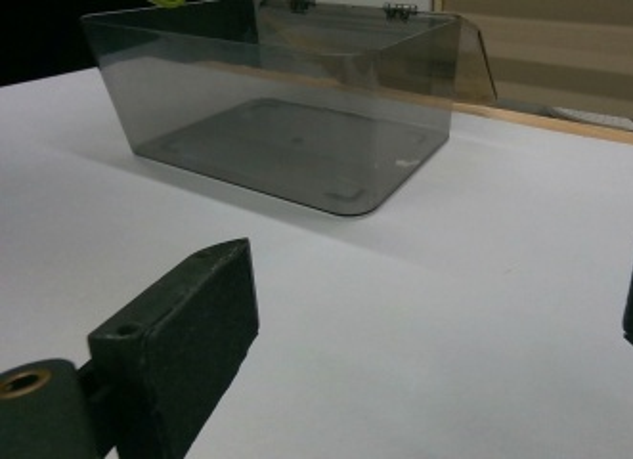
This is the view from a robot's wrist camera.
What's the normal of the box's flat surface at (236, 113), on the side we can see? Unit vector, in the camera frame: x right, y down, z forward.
(-0.57, 0.52, -0.64)
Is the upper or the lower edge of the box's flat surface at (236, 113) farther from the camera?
Lower.
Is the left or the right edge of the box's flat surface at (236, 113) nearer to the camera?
Right.
